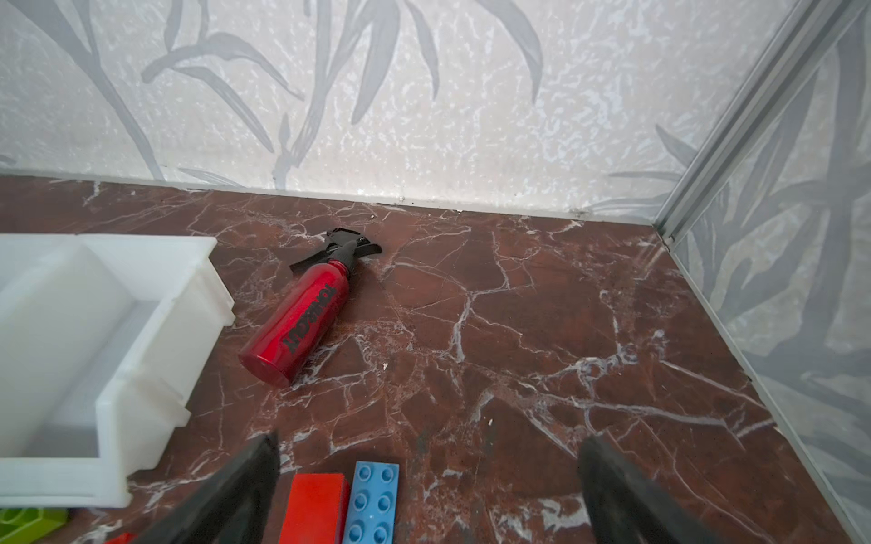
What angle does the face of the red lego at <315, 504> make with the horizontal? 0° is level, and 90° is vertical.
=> 5 deg.
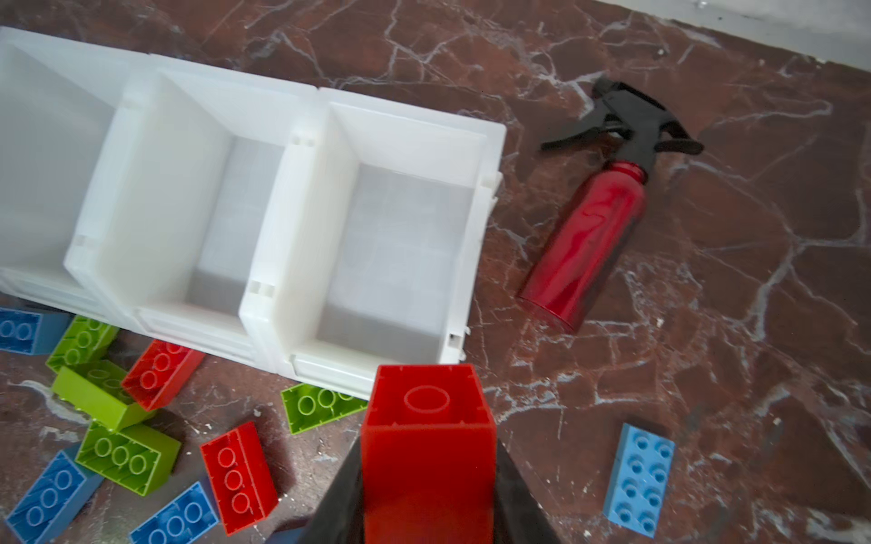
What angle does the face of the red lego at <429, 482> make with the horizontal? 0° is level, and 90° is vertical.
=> 16 deg.
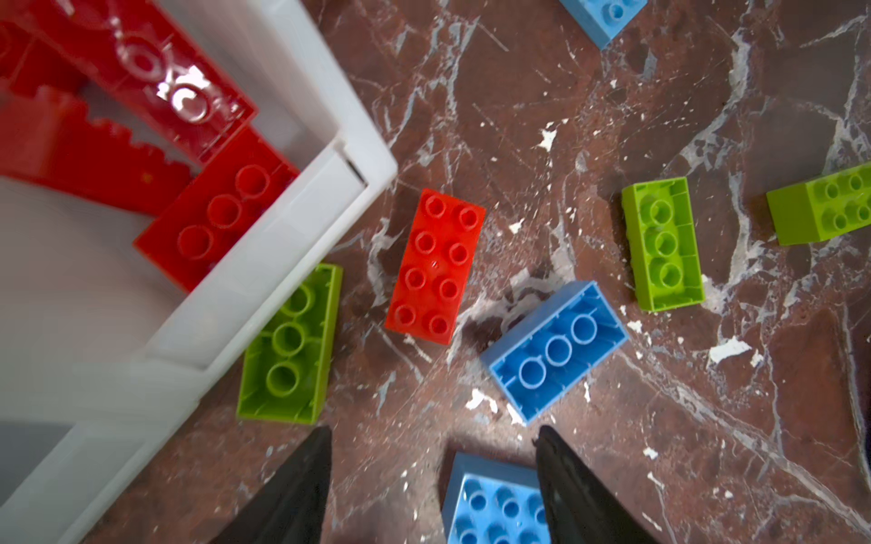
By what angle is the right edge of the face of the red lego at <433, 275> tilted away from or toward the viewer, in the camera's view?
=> Away from the viewer by 7 deg.
